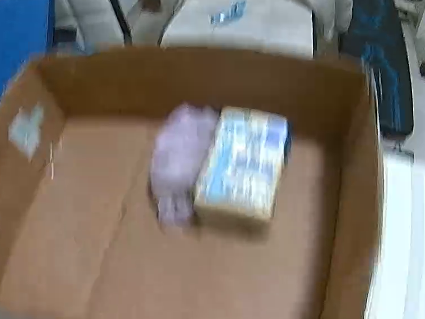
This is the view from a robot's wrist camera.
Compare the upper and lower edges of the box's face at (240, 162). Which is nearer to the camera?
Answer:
The lower edge
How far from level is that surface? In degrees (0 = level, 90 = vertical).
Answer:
1 deg
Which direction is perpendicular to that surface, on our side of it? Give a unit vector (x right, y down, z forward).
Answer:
[-0.11, -0.53, -0.84]
